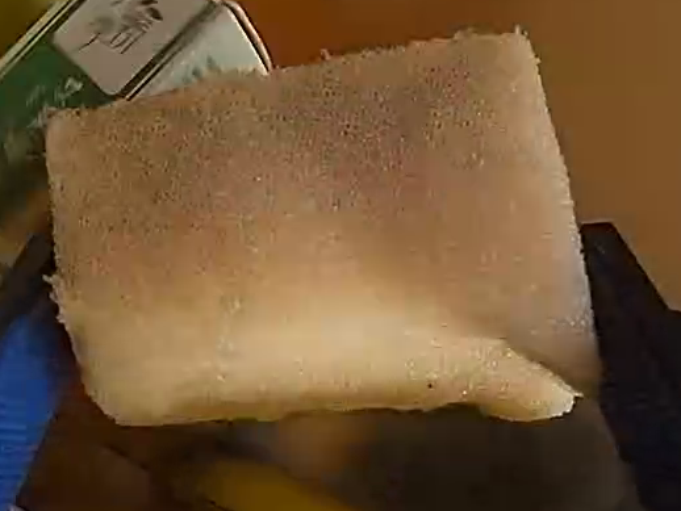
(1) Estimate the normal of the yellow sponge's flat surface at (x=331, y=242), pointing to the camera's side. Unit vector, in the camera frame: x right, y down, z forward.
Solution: [0.02, -0.20, -0.98]
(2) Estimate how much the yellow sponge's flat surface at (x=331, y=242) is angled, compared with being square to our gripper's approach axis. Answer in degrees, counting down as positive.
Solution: -43
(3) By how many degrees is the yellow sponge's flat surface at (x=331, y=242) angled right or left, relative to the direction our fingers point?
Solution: 0 degrees.
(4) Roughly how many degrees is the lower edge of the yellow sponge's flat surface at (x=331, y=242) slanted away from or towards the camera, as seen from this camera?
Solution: 12 degrees towards.
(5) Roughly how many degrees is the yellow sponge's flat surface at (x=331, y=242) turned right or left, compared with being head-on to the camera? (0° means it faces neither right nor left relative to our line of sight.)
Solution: 0 degrees.
